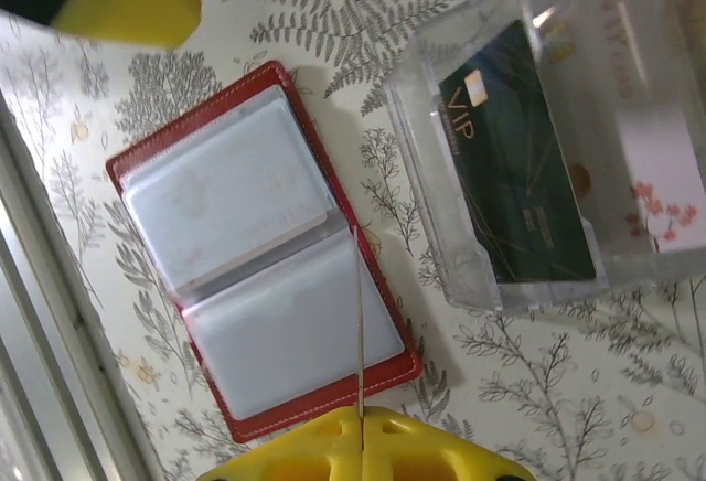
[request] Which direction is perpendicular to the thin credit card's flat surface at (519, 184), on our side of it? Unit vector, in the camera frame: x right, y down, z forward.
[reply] x=-0.70, y=0.21, z=-0.68
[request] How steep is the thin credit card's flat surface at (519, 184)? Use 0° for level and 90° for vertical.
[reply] 35°
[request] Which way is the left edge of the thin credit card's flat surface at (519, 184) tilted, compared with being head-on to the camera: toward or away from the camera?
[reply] away
